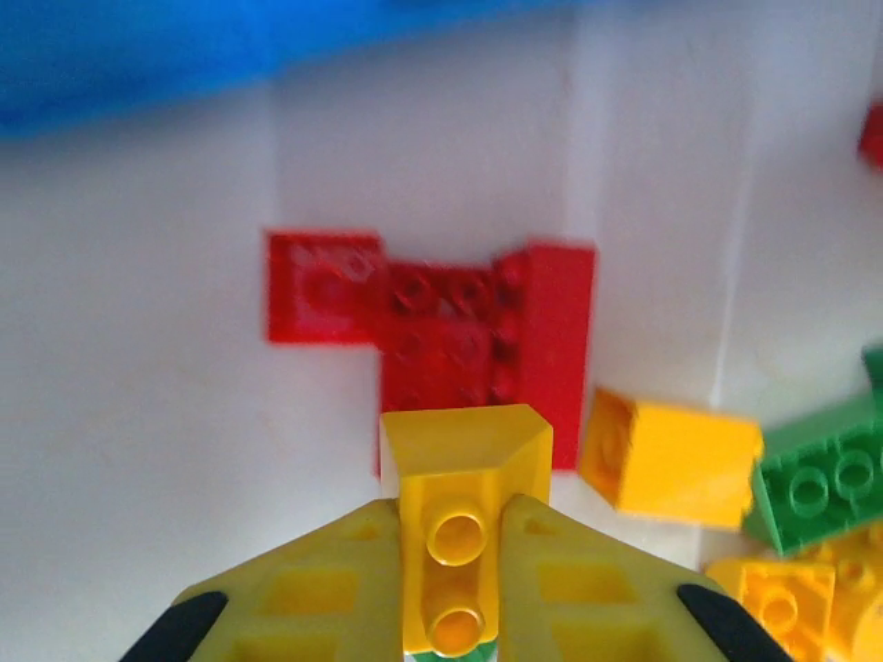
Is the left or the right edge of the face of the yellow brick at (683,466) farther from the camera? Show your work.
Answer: Normal (right, down, forward): [0.09, 0.06, -0.99]
Result: right
